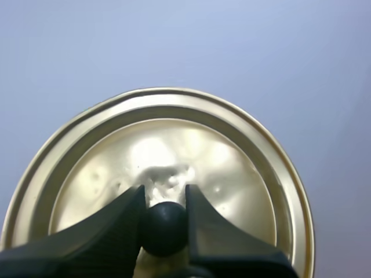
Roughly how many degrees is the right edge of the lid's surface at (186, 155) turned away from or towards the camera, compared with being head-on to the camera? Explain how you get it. Normal (right, down, forward): (0.03, -0.23, -0.97)
Result: away by 2 degrees
